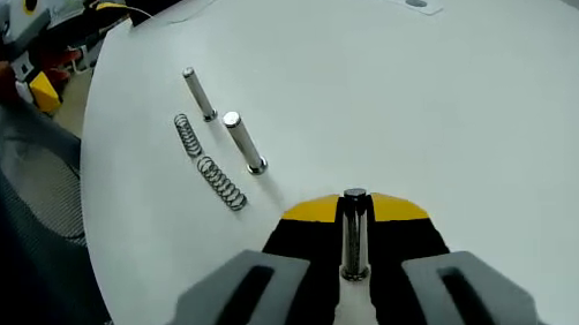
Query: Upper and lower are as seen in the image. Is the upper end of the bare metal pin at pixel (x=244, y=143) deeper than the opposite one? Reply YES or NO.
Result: NO
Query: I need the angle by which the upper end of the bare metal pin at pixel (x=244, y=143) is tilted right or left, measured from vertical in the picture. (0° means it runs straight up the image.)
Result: Left by 28°
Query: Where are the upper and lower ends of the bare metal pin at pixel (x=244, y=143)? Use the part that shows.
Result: (x=228, y=112) and (x=261, y=173)
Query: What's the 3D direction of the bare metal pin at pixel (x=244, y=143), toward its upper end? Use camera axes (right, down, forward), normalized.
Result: x=-0.20, y=-0.52, z=-0.83
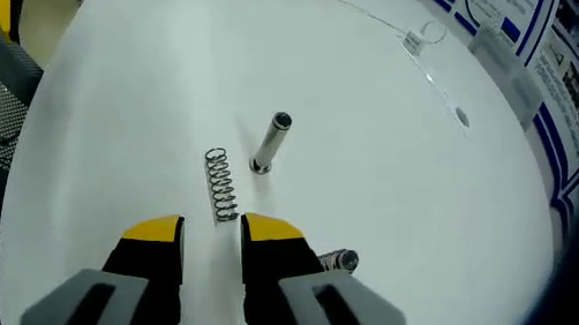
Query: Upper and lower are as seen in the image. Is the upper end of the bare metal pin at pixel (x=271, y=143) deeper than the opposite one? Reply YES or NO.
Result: NO
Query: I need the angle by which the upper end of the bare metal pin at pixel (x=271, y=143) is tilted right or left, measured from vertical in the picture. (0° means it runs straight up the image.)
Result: Right by 26°
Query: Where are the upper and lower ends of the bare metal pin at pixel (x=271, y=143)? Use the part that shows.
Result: (x=285, y=113) and (x=256, y=172)
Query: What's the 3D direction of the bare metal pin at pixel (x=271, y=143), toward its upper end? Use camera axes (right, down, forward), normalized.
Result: x=0.33, y=-0.47, z=-0.82
